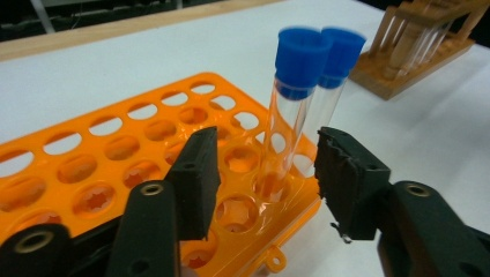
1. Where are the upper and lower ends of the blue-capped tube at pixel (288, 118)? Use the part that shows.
(308, 28) and (268, 201)
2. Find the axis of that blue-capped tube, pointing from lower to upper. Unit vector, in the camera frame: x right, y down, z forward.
[0.05, -0.70, -0.72]
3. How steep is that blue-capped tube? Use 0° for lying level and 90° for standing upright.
88 degrees.
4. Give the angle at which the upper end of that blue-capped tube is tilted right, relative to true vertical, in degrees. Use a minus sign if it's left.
-2
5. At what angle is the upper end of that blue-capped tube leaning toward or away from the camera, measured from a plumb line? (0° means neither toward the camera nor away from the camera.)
0 degrees.
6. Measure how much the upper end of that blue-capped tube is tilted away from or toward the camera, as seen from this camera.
45 degrees toward the camera.
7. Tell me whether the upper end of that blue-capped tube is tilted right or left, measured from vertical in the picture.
Right.
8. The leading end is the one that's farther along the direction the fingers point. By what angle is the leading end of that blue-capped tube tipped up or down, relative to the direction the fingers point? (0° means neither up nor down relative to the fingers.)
62 degrees down.
